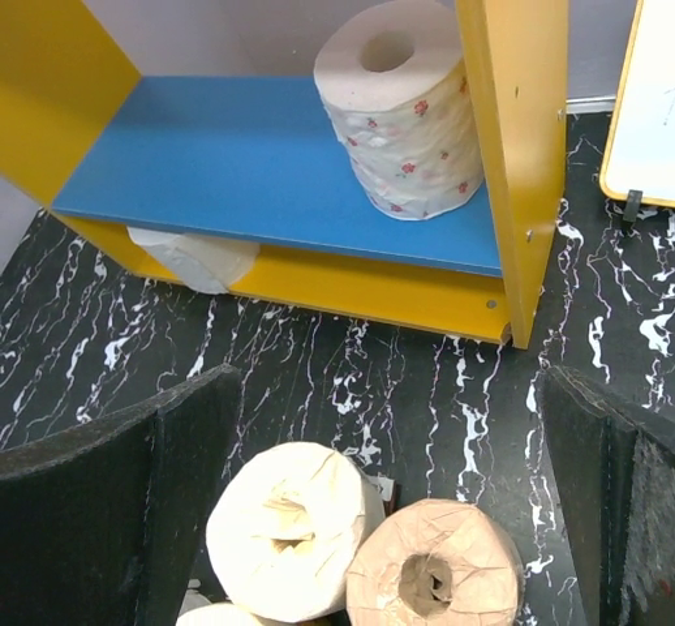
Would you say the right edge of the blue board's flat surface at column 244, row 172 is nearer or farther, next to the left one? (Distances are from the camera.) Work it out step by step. Normal (right, down, forward): [-0.36, -0.46, -0.81]
Result: Nearer.
